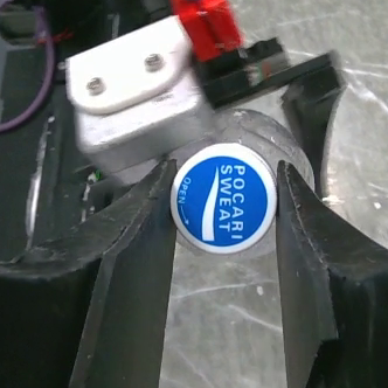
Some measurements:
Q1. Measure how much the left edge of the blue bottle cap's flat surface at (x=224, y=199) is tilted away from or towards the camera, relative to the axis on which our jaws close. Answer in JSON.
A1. {"direction": "away", "degrees": 1}

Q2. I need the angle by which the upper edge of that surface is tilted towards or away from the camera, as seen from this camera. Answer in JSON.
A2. {"direction": "towards", "degrees": 6}

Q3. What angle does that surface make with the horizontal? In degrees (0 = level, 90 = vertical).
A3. 18 degrees

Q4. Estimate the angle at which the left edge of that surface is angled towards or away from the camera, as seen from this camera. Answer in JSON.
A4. {"direction": "away", "degrees": 4}

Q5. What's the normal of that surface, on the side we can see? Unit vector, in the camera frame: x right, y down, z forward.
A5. (-0.14, 0.08, -0.99)

